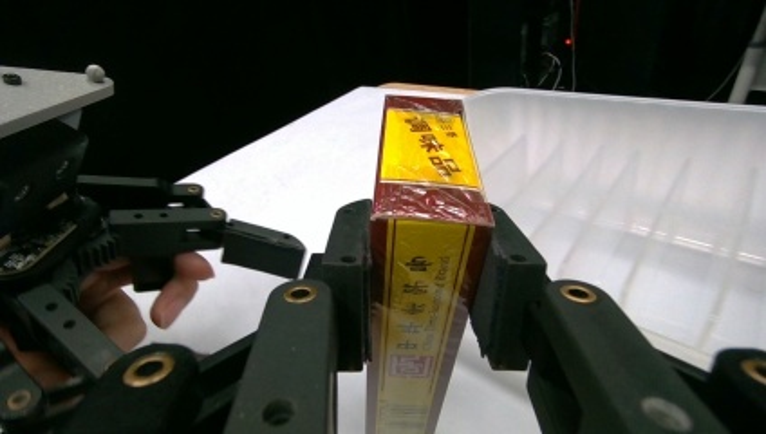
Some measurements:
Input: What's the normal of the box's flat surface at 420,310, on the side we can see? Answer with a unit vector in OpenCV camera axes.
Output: [-0.01, 0.53, -0.85]
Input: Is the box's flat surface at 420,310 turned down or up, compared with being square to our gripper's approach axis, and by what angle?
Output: down by 15°
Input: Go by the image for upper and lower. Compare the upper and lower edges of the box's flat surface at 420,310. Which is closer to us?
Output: upper
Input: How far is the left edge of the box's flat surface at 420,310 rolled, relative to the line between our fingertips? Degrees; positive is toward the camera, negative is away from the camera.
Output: -1
